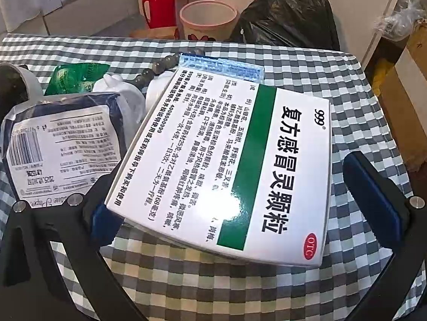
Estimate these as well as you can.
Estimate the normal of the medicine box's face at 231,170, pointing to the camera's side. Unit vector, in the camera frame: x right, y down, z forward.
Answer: [-0.03, -0.41, -0.91]
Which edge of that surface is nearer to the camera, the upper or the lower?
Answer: Lower
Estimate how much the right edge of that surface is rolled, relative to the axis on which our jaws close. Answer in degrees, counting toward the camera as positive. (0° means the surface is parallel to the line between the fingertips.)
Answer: -5
